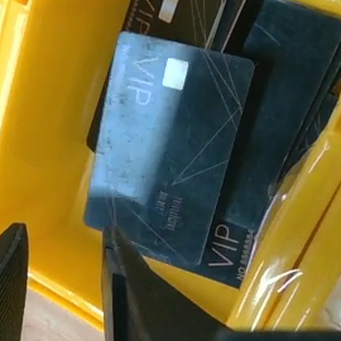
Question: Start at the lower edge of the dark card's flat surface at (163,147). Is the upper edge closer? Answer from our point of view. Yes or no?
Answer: Yes

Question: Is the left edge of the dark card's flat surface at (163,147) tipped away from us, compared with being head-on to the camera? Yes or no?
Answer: Yes

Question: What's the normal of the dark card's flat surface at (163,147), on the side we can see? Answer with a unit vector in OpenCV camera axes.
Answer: x=-0.14, y=0.34, z=-0.93

